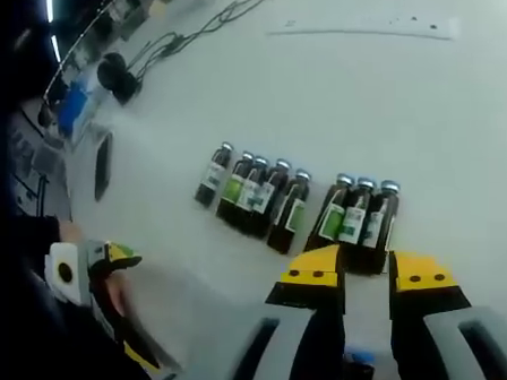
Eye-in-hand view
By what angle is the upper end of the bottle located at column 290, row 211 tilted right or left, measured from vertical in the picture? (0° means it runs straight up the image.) 19° right
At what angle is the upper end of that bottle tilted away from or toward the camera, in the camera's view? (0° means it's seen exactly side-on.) 6° away
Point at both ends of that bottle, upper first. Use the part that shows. column 305, row 170 and column 276, row 251
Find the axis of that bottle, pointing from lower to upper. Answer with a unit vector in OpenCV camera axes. [0.40, -0.91, 0.12]
